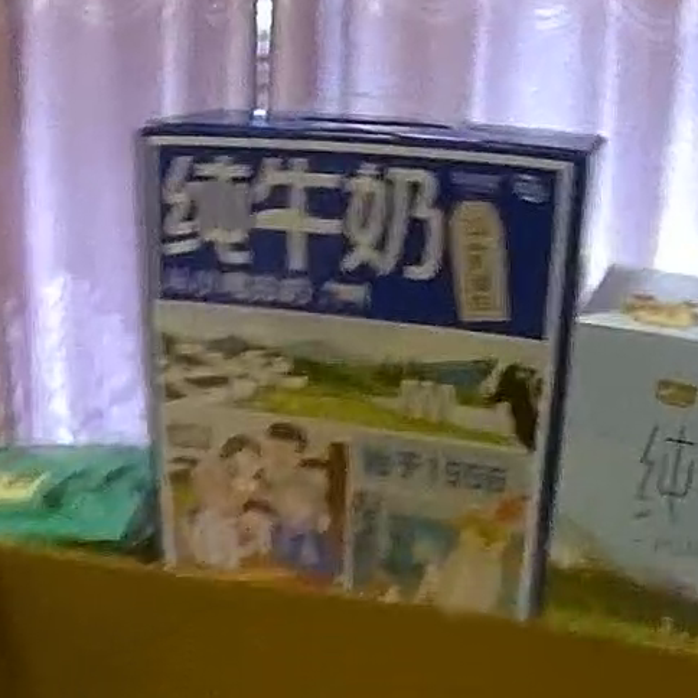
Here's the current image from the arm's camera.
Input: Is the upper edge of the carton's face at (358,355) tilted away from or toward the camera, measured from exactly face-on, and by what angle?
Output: toward by 19 deg
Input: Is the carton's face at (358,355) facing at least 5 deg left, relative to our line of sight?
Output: yes
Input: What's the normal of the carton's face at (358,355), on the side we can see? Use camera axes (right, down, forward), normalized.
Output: x=-0.31, y=0.30, z=-0.90
